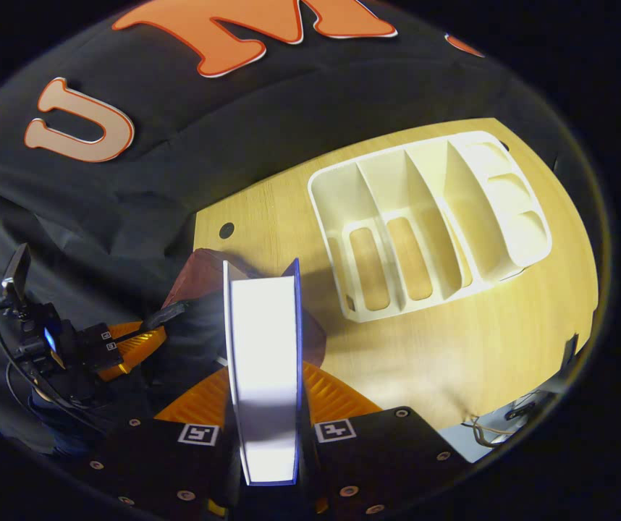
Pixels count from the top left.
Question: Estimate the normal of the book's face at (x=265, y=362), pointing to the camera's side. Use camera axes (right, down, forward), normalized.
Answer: x=0.13, y=-0.15, z=-0.98

